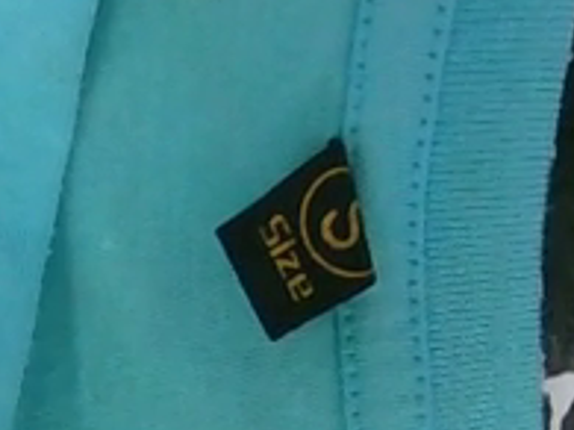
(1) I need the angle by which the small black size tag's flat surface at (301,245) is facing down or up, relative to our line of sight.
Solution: Down by 6 degrees
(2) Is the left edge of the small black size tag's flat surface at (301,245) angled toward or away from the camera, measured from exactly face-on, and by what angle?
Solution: Away from the camera by 3 degrees
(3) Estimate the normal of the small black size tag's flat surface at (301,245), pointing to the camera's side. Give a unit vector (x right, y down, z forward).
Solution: (-0.06, 0.08, -1.00)
